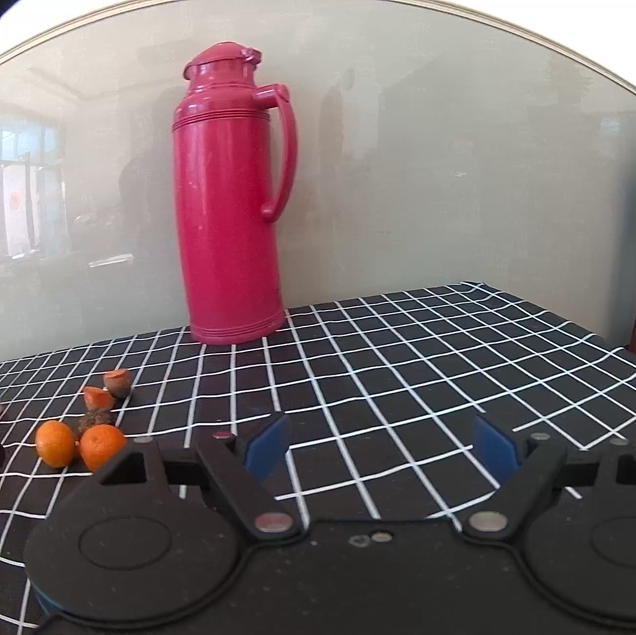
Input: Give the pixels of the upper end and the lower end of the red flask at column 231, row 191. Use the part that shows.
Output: column 241, row 41 and column 239, row 342
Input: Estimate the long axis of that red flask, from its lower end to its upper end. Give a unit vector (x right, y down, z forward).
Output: (-0.03, -0.96, -0.28)
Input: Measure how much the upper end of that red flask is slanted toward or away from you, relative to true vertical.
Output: away by 3°
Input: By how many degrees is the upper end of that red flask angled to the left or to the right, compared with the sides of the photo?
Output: 0°
